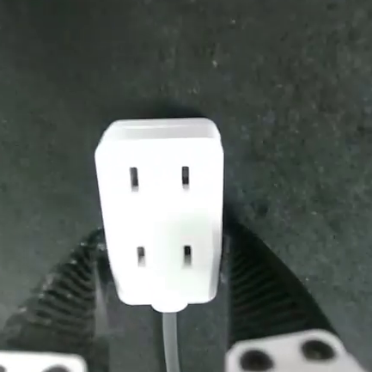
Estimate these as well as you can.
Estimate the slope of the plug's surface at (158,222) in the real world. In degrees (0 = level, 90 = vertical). 10°
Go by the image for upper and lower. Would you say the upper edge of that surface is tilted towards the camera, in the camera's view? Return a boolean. true
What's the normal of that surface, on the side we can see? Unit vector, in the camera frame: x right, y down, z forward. [-0.04, 0.47, -0.88]
